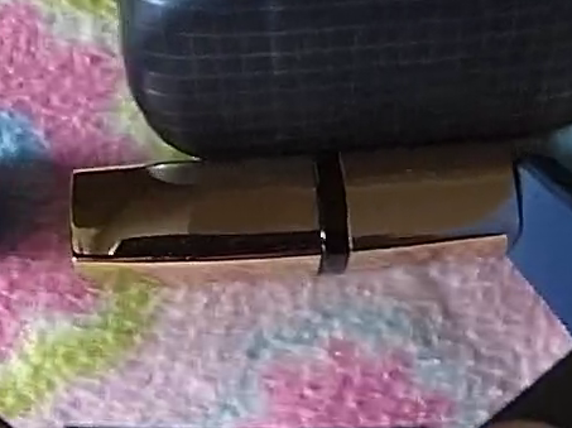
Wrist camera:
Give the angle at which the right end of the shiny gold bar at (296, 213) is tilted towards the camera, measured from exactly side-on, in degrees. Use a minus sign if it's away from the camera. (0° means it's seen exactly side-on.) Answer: -2
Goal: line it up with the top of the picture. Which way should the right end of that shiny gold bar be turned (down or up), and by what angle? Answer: Turn it down by 3 deg.
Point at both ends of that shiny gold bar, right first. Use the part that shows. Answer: (522, 195) and (70, 220)
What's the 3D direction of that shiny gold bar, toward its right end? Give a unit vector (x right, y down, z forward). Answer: (1.00, -0.05, 0.02)
